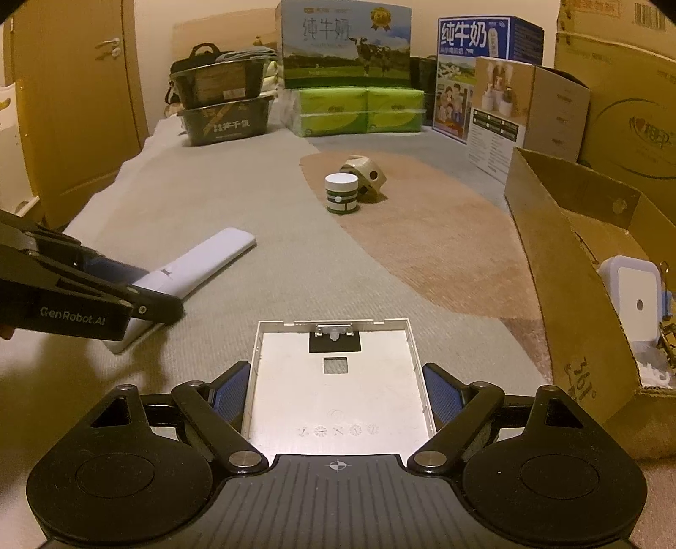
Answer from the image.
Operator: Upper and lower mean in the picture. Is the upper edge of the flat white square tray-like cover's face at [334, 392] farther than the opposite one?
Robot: yes
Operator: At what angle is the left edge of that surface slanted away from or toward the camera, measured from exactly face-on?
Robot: 0°
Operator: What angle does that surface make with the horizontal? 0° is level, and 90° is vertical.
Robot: 2°
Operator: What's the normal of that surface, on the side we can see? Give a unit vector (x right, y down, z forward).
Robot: x=0.00, y=-0.77, z=-0.64
